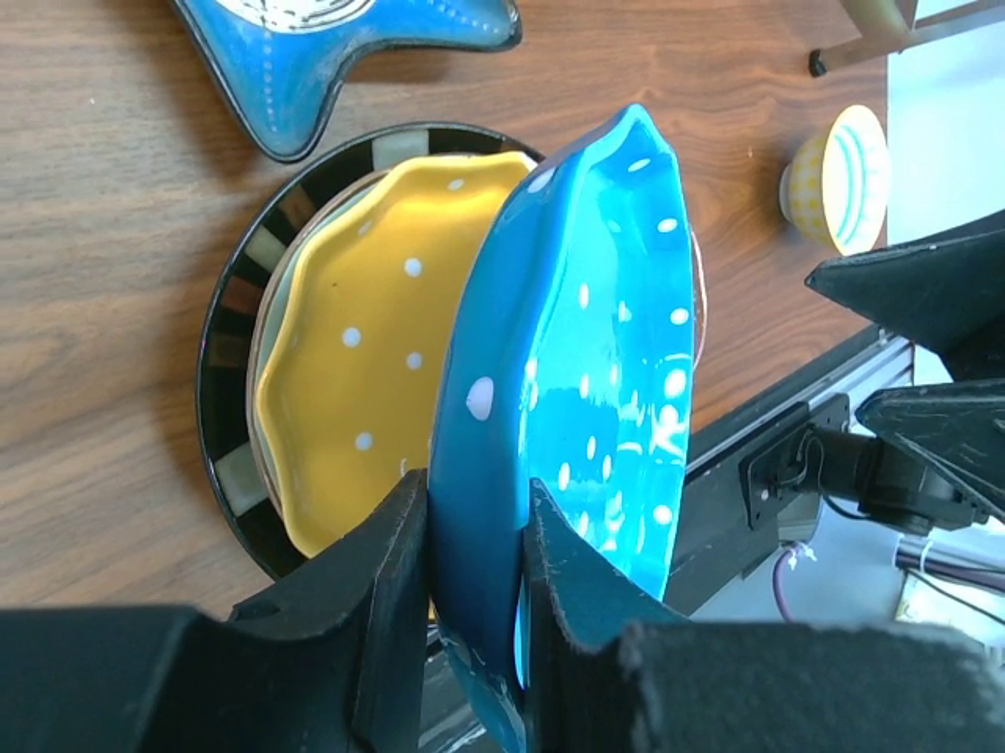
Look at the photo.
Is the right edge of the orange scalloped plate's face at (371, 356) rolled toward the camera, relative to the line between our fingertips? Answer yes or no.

No

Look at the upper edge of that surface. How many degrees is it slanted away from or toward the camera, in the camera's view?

6° toward

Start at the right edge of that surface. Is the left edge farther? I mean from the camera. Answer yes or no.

No

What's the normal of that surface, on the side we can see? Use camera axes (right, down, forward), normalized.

(0.61, 0.12, -0.79)

